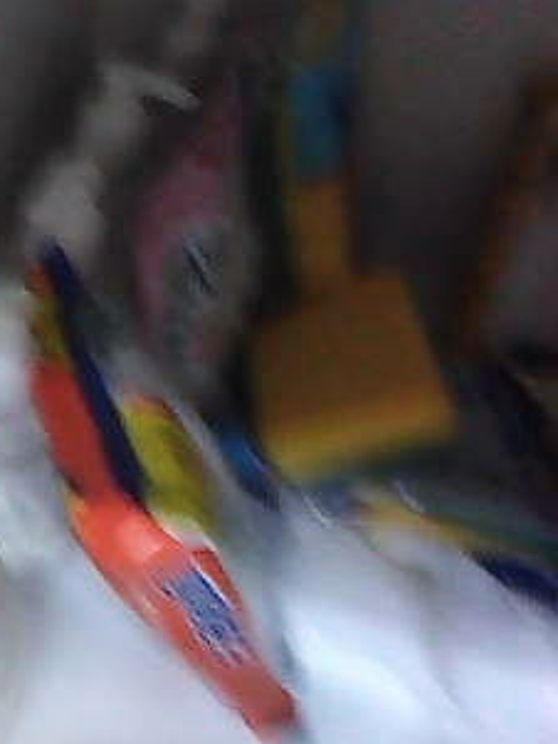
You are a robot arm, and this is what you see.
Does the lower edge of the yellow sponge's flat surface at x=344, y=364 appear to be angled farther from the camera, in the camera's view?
no

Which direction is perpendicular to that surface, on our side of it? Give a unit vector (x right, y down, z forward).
(-0.30, -0.74, -0.60)

